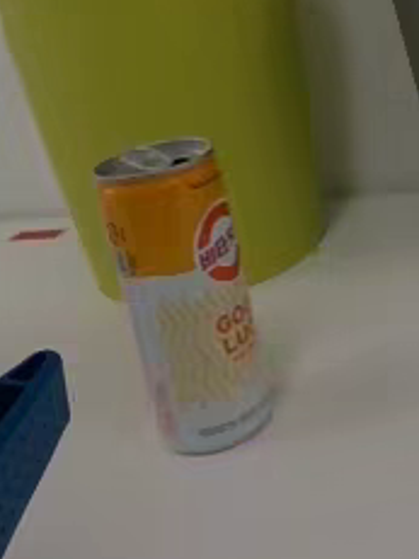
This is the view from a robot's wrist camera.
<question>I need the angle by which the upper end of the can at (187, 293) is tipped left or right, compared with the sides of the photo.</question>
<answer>left by 14 degrees</answer>
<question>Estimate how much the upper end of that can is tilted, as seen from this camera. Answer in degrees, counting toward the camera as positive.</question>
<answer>21</answer>
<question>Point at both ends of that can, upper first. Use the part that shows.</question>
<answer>(150, 144) and (227, 447)</answer>
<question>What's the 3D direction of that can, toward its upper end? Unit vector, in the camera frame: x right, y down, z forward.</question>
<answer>x=-0.24, y=-0.91, z=-0.35</answer>
